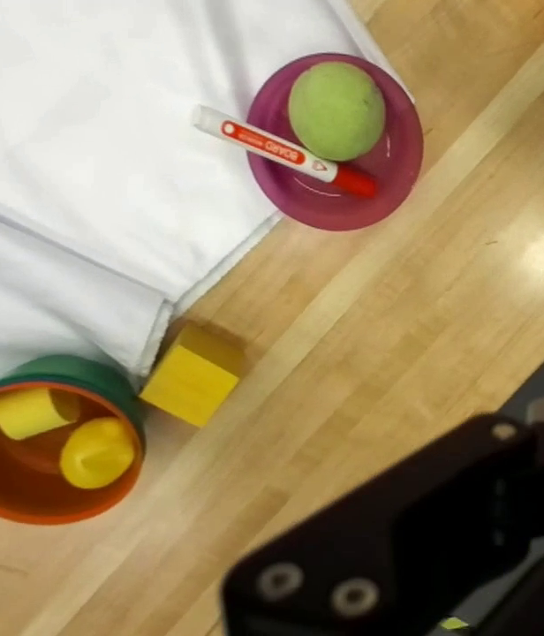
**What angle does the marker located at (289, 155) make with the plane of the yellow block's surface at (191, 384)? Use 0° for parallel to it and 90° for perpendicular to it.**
26 deg

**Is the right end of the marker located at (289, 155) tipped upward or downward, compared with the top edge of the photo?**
Down

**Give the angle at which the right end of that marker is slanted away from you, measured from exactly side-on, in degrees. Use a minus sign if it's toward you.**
27

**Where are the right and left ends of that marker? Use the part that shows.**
(376, 192) and (192, 113)

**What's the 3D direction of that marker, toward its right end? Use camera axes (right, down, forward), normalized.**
x=0.85, y=0.19, z=0.49

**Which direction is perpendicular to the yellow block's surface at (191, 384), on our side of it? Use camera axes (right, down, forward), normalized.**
x=-0.05, y=0.36, z=-0.93

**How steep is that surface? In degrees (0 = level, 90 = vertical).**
0 deg

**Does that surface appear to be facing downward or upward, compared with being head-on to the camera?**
Down

